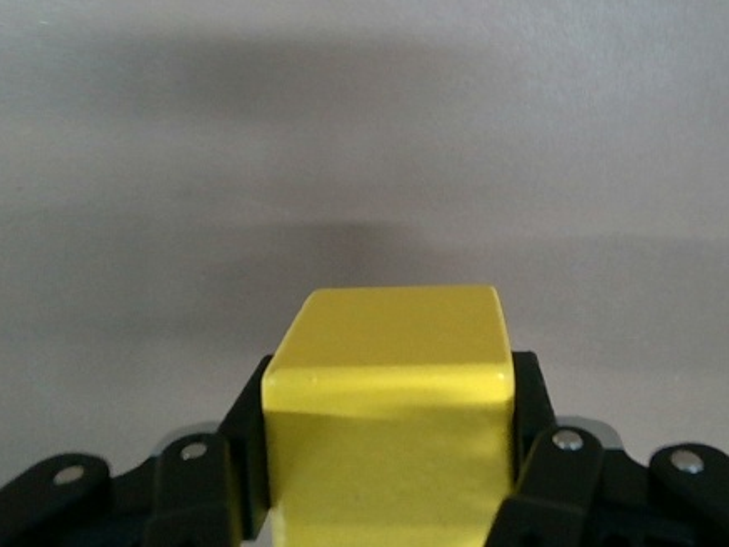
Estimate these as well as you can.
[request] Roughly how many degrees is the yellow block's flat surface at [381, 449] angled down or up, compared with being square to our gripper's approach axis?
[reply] 3° down
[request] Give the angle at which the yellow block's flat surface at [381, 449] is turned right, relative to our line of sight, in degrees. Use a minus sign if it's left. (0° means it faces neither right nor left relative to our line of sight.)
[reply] -7
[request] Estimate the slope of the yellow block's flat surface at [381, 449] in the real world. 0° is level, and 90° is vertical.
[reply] 2°
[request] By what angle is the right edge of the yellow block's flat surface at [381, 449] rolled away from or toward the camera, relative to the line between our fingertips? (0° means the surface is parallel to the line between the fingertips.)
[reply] 2° toward
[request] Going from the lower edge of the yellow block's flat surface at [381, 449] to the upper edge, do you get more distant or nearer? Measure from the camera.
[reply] Nearer
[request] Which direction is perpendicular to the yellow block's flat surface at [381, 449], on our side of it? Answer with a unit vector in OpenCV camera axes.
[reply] [-0.13, 0.35, -0.93]
